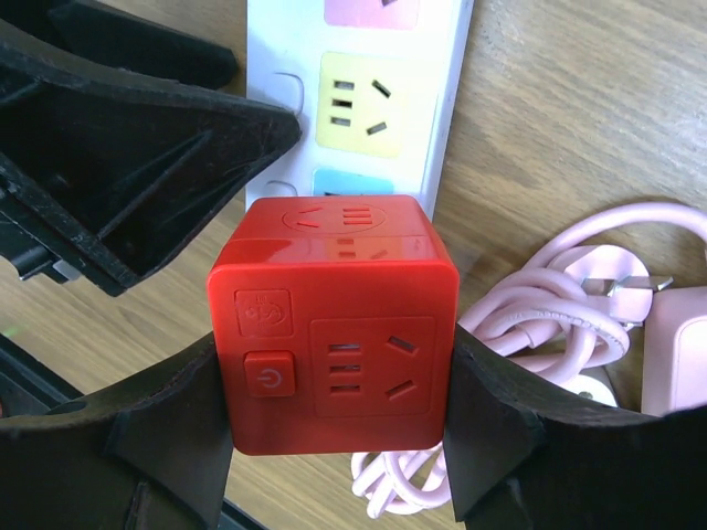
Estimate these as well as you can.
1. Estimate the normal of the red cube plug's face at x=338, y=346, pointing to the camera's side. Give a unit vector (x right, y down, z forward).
(0.04, 0.34, -0.94)
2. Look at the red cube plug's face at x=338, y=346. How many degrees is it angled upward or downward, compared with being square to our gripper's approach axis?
29° upward.
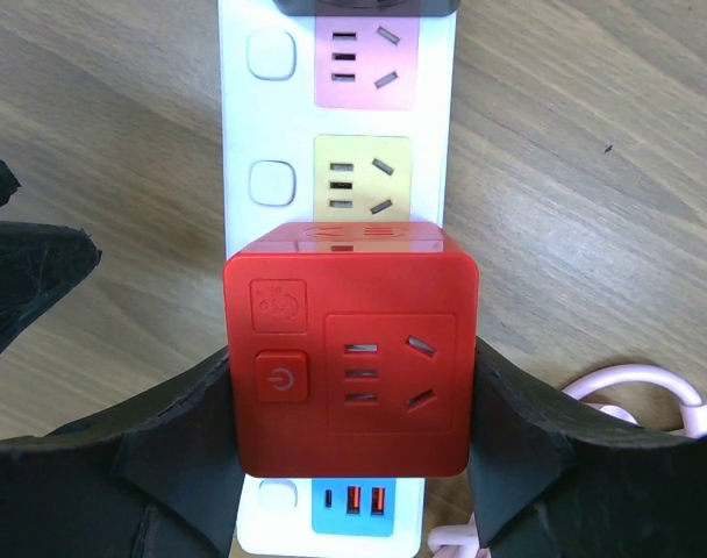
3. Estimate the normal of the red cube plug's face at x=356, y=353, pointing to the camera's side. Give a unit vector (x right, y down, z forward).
(-0.02, 0.23, -0.97)
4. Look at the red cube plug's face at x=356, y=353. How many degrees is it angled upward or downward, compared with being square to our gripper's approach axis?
36° upward.
